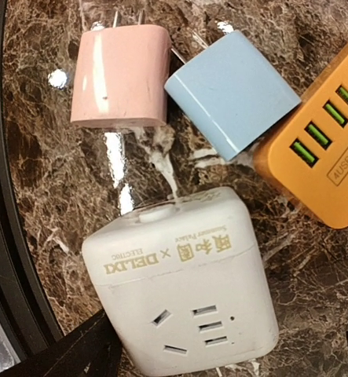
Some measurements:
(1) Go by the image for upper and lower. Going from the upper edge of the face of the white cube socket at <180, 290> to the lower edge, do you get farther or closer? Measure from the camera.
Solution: farther
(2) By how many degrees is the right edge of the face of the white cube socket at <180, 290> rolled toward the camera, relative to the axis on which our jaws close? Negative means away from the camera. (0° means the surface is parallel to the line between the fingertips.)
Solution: -7
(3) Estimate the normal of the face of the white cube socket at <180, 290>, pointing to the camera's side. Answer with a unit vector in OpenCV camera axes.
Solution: [-0.12, 0.09, -0.99]
